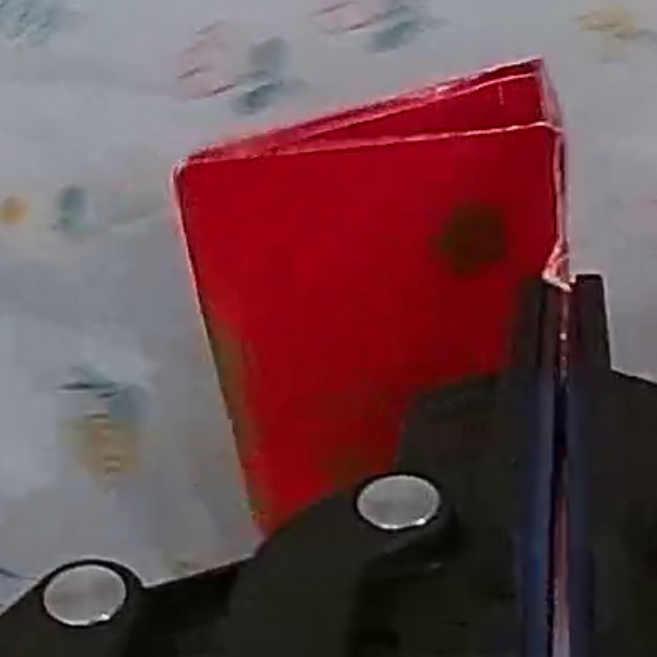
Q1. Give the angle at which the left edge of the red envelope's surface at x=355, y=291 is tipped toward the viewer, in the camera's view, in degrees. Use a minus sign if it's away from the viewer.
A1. -7

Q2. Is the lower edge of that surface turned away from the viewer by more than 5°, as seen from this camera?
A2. yes

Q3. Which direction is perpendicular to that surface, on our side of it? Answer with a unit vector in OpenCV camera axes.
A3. x=-0.14, y=0.41, z=-0.90

